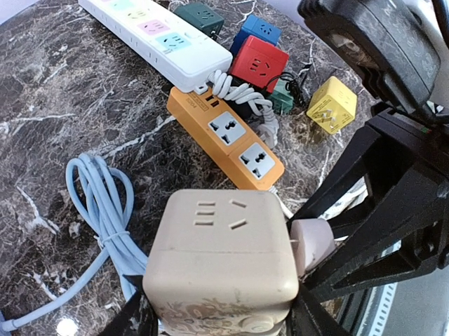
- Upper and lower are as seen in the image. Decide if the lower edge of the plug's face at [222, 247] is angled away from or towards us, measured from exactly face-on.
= towards
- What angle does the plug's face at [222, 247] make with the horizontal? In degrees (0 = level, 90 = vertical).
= 41°
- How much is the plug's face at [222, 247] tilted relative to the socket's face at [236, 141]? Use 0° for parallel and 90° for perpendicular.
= 42°
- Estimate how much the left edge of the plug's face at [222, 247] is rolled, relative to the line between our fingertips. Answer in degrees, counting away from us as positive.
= -1
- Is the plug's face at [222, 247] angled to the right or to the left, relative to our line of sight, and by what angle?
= 0°
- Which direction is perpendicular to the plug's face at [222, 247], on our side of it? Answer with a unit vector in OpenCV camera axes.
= [0.00, -0.86, -0.50]
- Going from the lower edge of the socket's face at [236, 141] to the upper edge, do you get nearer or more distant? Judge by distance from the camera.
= more distant
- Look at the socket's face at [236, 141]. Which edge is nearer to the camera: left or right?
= left
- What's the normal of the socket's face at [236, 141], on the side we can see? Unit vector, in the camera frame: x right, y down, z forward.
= [0.32, -0.35, -0.88]
